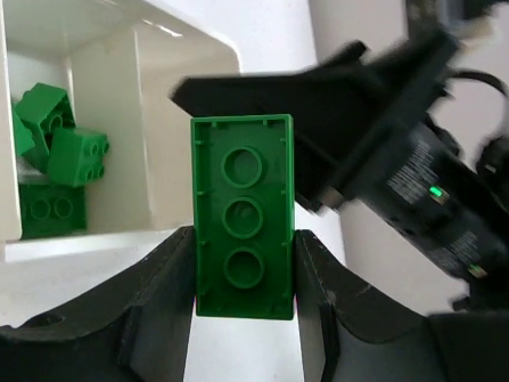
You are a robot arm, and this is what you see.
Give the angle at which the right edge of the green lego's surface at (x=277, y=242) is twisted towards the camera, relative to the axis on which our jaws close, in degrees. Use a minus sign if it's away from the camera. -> 7
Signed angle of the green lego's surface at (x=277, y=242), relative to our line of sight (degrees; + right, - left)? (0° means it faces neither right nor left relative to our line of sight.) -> -6
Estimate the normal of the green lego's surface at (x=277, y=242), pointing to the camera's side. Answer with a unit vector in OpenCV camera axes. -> x=-0.16, y=0.00, z=-0.99
